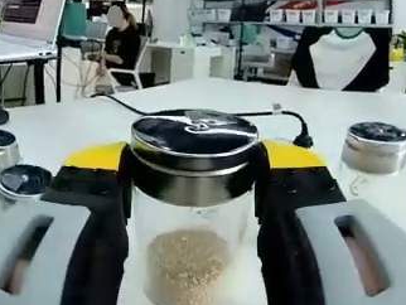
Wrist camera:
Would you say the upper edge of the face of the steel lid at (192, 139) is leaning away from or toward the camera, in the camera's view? Away from the camera
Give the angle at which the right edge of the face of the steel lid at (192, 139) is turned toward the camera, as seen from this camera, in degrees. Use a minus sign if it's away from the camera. -5
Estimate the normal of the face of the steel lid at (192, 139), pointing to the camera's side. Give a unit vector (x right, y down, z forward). (0.05, -0.84, -0.54)
